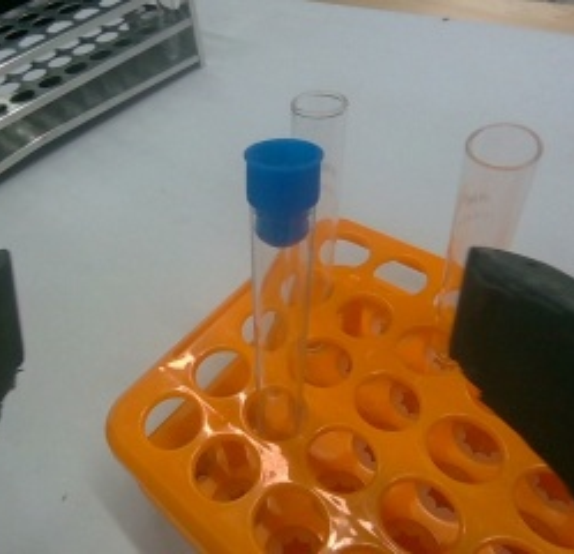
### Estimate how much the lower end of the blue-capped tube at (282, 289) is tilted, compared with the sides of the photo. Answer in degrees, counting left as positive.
2

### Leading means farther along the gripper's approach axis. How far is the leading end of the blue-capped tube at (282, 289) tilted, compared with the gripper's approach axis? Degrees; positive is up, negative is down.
-69

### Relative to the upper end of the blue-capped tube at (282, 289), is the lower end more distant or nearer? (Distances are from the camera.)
more distant

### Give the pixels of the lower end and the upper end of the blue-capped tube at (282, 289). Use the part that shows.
(277, 440) and (286, 139)

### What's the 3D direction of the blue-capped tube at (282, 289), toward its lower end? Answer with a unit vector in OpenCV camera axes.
[-0.03, 0.78, 0.63]

